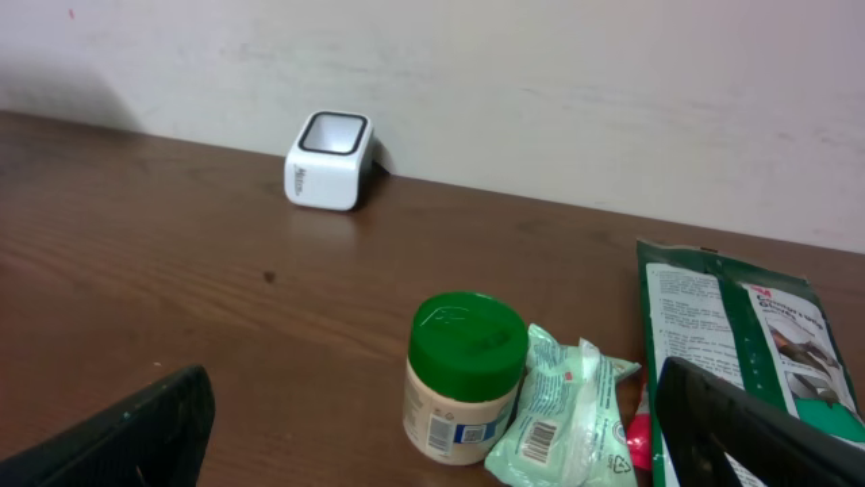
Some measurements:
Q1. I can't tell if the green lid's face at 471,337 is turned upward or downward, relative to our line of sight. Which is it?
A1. Up

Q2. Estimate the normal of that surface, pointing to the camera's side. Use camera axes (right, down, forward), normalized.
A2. (0.07, -0.84, -0.54)

